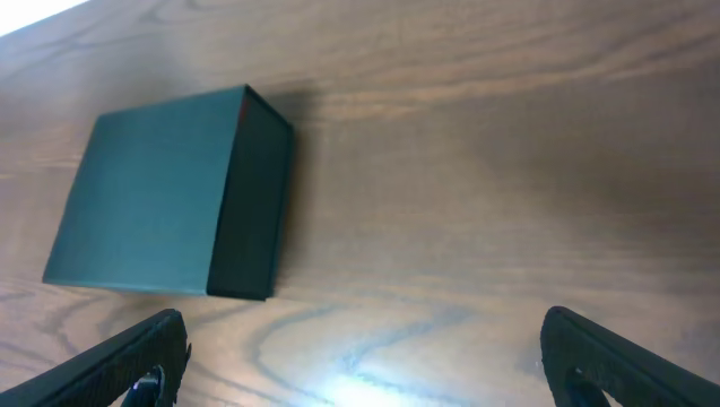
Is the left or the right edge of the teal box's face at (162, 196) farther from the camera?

left

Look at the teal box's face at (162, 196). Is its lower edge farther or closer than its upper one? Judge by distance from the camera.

closer

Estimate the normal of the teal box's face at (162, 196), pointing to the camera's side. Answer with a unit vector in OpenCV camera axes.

(-0.36, -0.30, -0.88)

